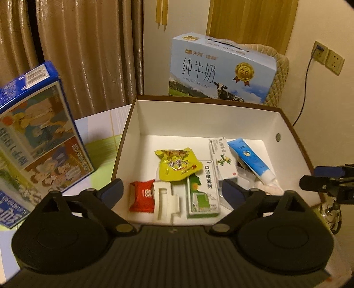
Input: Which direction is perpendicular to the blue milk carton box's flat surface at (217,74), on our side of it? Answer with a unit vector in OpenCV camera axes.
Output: x=-0.48, y=0.62, z=-0.62
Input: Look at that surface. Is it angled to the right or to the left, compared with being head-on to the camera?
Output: Left.
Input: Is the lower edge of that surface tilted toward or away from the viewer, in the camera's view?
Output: Away.
